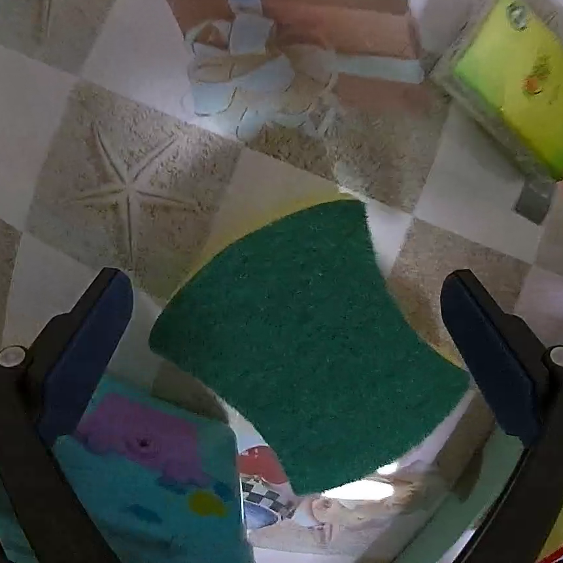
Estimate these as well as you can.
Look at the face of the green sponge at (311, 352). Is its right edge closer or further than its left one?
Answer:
further
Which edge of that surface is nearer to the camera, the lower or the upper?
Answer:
upper
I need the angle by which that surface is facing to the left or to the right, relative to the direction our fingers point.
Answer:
6 deg right
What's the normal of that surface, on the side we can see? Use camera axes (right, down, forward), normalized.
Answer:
(0.10, 0.26, -0.96)
